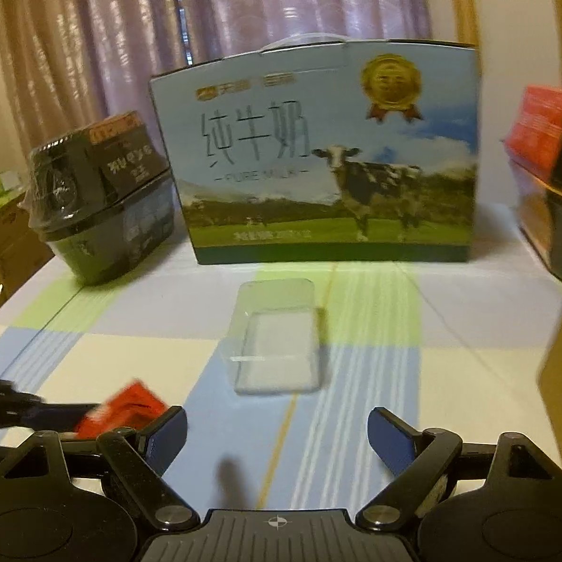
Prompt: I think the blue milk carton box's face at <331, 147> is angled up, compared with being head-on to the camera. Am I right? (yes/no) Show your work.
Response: Normal (right, down, forward): [-0.20, 0.54, -0.82]
Result: no

